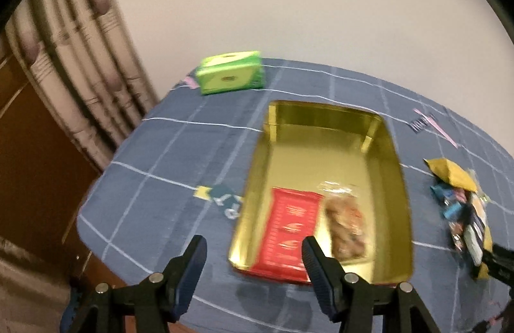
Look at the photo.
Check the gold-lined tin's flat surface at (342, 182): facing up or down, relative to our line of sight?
up
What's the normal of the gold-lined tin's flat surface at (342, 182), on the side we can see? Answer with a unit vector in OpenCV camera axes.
[-0.08, -0.61, -0.79]
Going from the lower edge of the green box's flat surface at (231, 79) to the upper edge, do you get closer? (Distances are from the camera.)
yes
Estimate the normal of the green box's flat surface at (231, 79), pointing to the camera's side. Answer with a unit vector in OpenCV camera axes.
[0.00, 0.78, -0.62]
